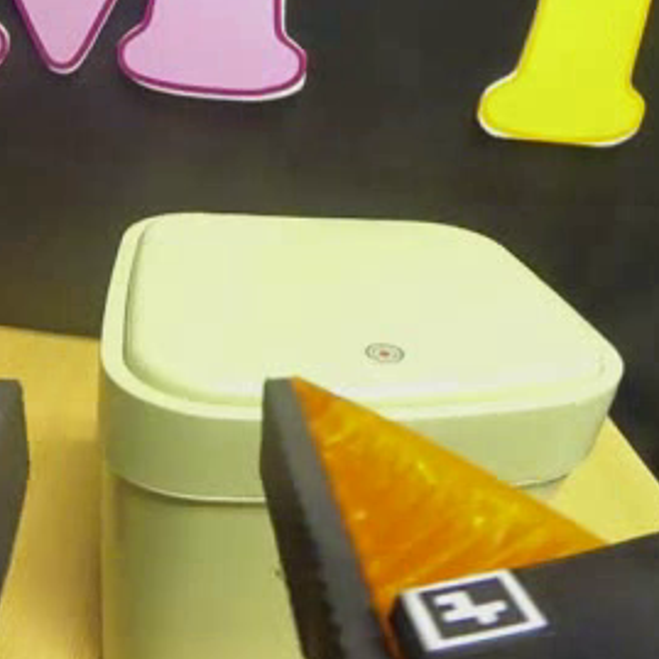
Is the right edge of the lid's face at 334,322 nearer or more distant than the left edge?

more distant

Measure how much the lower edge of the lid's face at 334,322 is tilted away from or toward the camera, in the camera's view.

toward by 61 degrees

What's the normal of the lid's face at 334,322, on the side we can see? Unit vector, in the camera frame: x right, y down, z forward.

[0.15, -0.86, -0.48]

